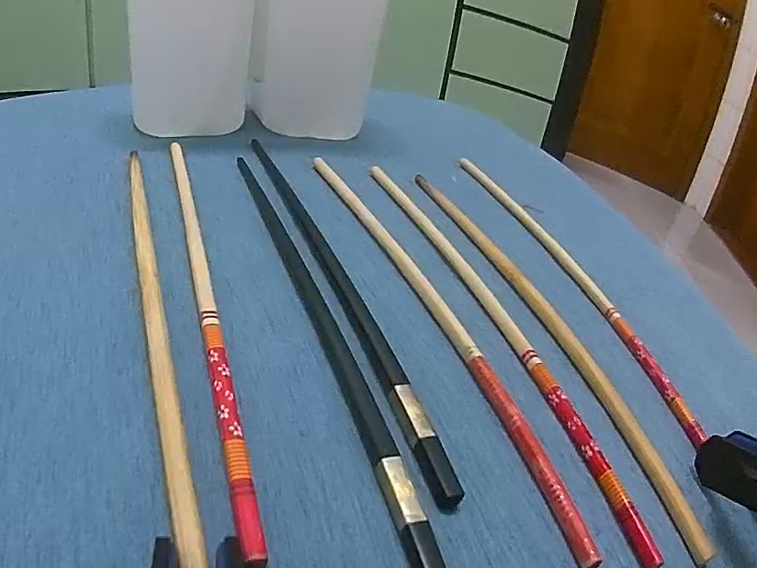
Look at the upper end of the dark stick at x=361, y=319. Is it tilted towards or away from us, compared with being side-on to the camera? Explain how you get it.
Ends: upper x=252, y=140; lower x=454, y=507
Axis, lower to upper (right, down, forward): x=-0.37, y=-0.57, z=0.73
Result: away
